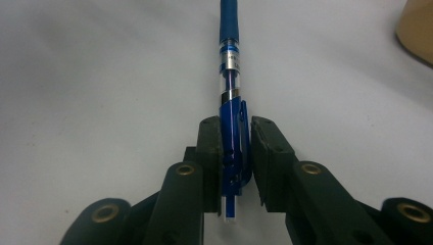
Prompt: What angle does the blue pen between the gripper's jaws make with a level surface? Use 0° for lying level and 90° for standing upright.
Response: 3 degrees

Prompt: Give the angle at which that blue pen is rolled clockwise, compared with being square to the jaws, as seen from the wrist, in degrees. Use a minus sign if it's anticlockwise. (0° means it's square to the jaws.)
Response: -2

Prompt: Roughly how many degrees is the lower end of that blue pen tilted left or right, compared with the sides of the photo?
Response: 3 degrees right

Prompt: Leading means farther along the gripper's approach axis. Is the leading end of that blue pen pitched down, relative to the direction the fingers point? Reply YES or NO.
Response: NO

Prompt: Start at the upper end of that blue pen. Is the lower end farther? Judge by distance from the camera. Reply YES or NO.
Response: NO

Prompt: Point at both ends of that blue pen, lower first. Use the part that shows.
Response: (239, 220) and (226, 0)

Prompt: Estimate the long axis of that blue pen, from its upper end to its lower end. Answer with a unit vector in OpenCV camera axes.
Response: [0.03, 0.93, -0.37]

